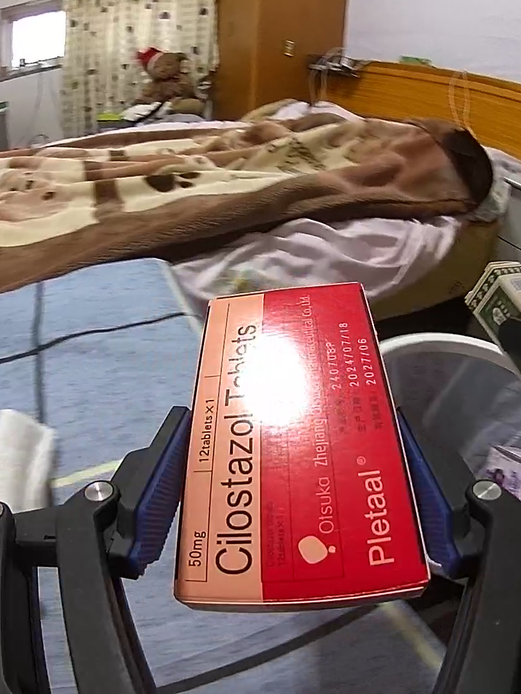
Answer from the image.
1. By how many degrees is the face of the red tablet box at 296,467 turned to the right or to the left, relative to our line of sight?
left by 6°
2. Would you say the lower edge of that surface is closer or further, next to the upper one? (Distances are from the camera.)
closer
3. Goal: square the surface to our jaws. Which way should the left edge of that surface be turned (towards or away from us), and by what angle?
turn it towards us by 6°
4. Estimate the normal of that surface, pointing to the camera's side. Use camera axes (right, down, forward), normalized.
x=-0.15, y=-0.66, z=-0.73
